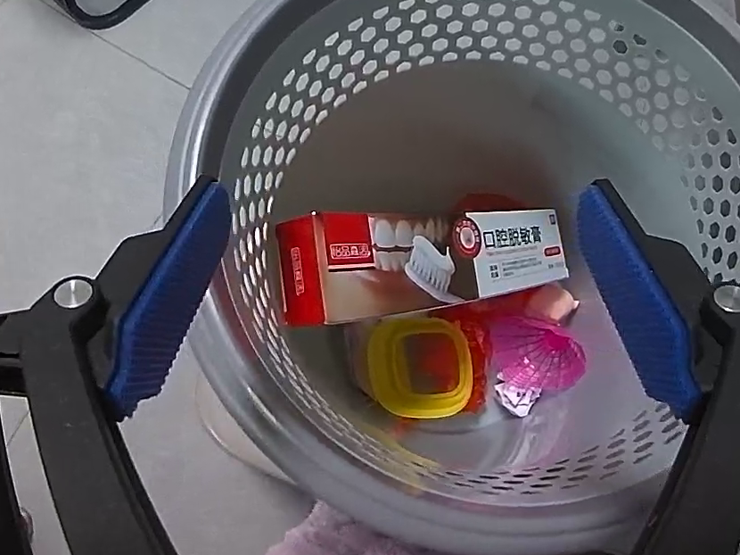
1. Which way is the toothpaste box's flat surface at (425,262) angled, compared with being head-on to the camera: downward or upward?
up
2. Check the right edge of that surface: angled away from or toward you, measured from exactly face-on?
away
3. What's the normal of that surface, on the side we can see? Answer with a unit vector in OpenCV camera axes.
(0.64, -0.10, -0.76)
